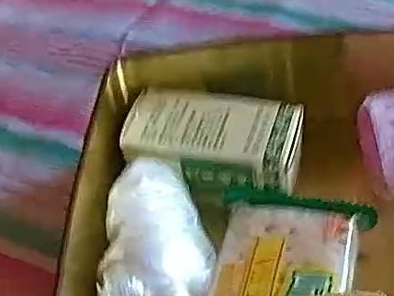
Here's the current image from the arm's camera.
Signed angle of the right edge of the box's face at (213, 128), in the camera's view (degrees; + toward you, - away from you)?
10
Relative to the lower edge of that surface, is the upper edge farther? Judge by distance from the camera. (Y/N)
Y
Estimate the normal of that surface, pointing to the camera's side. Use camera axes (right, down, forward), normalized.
[-0.16, -0.63, -0.76]
